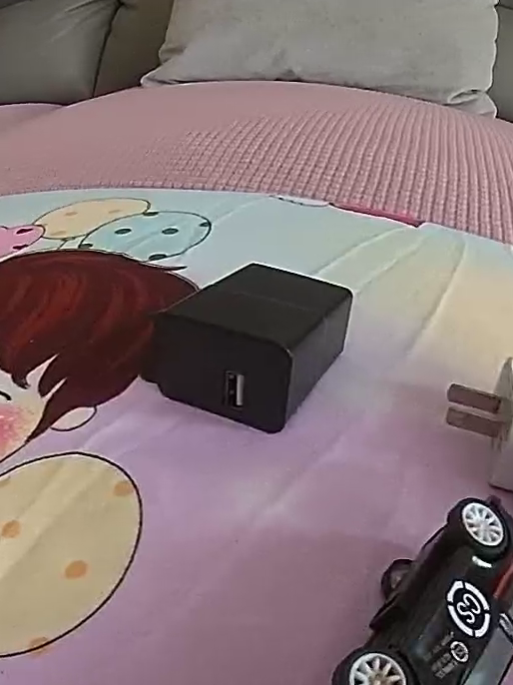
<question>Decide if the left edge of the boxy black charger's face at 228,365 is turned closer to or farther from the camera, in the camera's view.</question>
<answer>Farther</answer>
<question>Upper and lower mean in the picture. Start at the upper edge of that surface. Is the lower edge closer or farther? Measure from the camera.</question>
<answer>Farther</answer>
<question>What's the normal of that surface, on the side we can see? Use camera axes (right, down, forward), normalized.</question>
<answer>x=-0.47, y=0.38, z=-0.80</answer>
